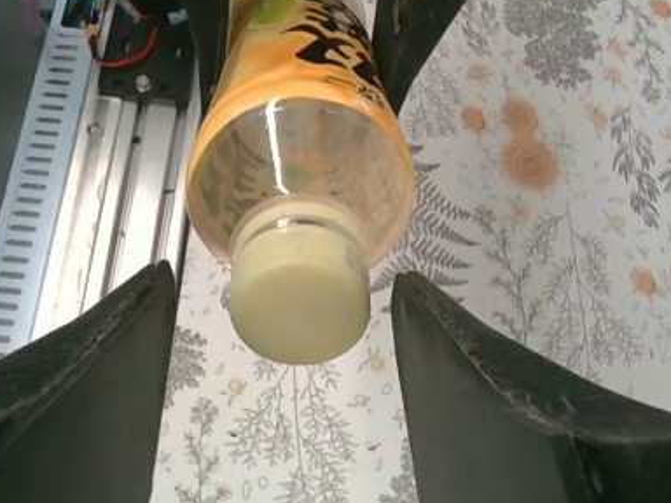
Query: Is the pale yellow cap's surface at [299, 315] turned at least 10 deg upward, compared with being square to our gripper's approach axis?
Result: Yes
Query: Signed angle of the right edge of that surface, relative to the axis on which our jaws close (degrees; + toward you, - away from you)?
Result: -2
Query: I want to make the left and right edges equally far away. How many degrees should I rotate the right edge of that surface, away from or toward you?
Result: Turn it 3 deg toward me
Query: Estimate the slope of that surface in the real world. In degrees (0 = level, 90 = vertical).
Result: 52 deg
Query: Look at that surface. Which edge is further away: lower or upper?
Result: Lower
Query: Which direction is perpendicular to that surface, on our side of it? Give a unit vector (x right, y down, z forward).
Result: x=0.09, y=0.55, z=-0.83
